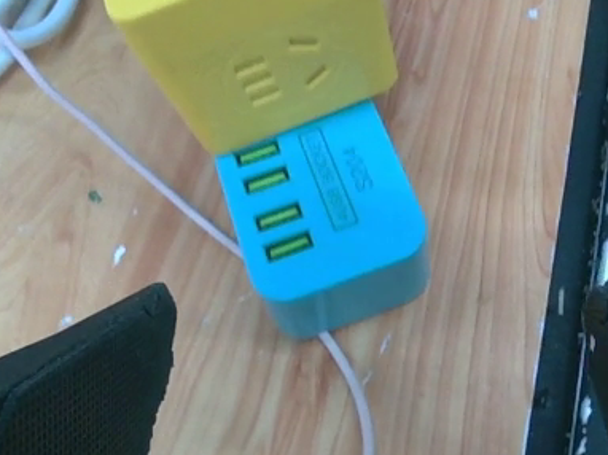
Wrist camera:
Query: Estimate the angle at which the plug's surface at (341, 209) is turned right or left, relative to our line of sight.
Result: 9° left
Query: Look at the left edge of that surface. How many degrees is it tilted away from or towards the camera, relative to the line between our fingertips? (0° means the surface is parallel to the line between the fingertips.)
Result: 5° away from the camera
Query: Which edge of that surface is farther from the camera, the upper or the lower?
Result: The upper edge
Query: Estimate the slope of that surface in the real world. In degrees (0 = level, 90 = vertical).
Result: 2°
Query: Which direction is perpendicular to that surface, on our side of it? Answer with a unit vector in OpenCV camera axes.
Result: x=-0.19, y=-0.41, z=-0.89
